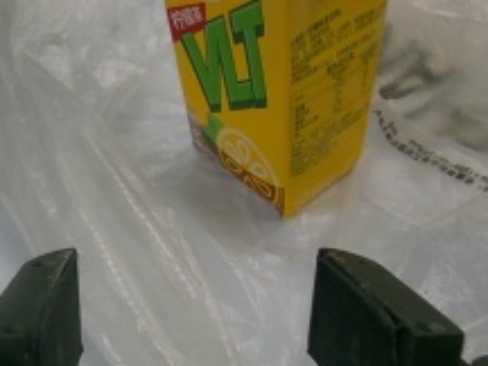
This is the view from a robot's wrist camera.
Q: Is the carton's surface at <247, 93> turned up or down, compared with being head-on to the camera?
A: Down.
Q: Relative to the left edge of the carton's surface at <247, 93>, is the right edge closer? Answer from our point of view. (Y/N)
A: Y
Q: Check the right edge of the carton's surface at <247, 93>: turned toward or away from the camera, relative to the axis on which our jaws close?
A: Toward.
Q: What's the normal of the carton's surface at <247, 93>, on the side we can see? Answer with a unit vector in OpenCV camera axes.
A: (-0.75, 0.50, -0.43)
